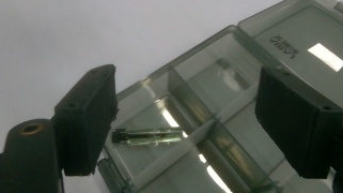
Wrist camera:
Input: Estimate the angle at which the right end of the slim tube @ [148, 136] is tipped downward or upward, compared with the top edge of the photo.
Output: Upward by 3°
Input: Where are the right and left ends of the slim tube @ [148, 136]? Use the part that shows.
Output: [185, 134] and [111, 138]
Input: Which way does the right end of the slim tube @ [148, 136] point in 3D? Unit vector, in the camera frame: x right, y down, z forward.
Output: x=1.00, y=-0.04, z=0.08
